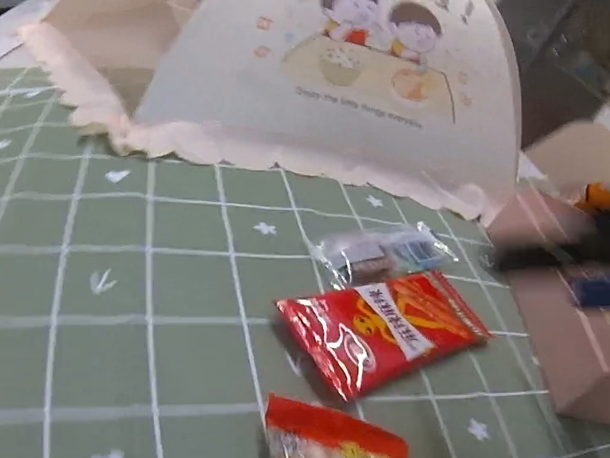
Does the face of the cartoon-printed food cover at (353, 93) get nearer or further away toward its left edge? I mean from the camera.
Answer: nearer
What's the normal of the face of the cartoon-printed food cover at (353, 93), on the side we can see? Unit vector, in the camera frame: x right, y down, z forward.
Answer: [0.31, 0.09, -0.95]
